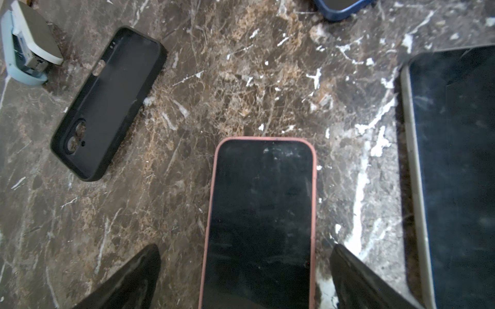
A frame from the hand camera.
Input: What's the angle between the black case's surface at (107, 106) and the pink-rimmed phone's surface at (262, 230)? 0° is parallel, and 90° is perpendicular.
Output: 1°
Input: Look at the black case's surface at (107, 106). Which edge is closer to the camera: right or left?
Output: the right edge
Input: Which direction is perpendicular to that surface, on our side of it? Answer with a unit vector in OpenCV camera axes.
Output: (-0.24, -0.15, -0.96)
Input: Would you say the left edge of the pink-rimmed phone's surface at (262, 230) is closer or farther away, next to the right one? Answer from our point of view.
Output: farther away
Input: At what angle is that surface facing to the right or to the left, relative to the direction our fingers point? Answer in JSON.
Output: {"direction": "left", "degrees": 19}
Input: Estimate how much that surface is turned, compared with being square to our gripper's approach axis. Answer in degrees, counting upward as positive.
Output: 35
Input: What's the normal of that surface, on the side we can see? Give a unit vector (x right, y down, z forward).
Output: (-0.26, -0.13, -0.96)
